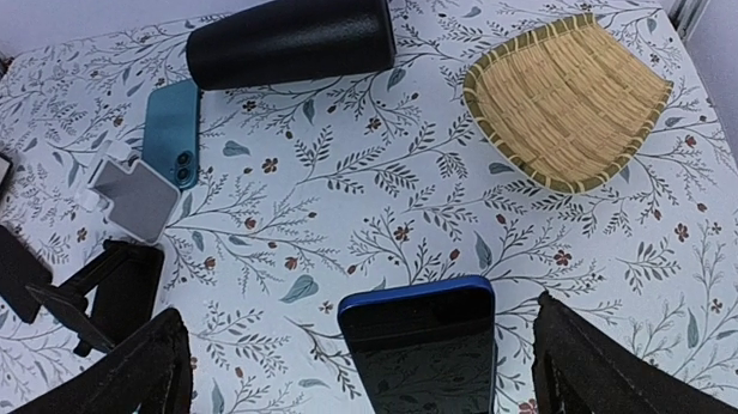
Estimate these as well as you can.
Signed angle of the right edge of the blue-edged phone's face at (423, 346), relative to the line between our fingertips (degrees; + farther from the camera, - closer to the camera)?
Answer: 0
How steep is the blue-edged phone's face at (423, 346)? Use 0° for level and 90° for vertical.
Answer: 58 degrees.
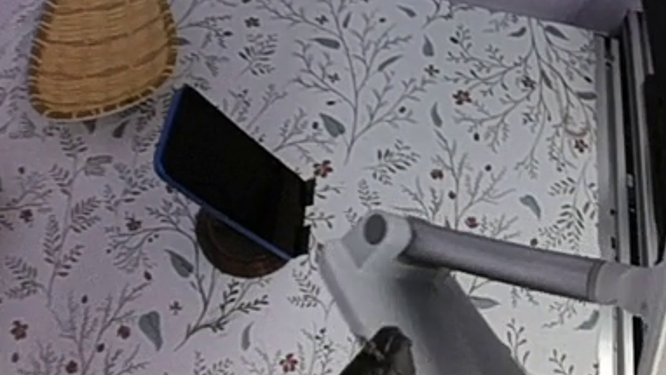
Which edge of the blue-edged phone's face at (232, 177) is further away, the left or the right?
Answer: The right edge.
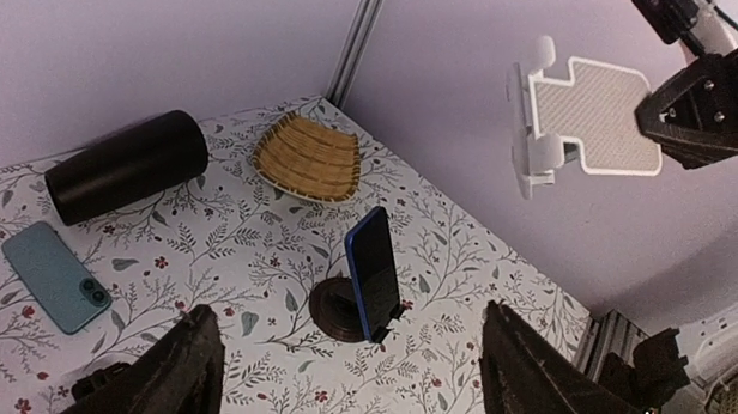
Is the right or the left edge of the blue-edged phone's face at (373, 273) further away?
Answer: The right edge.
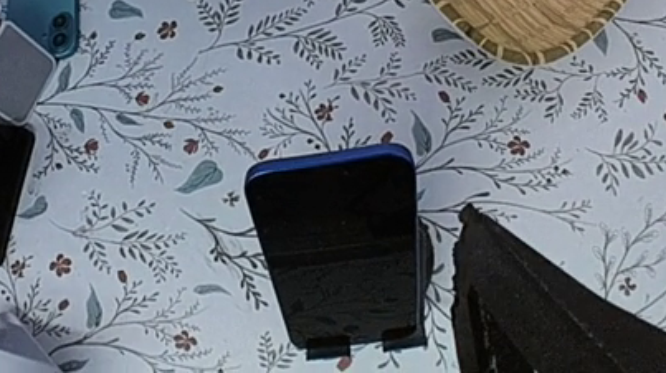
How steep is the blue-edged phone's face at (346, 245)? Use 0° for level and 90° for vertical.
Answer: 57 degrees.
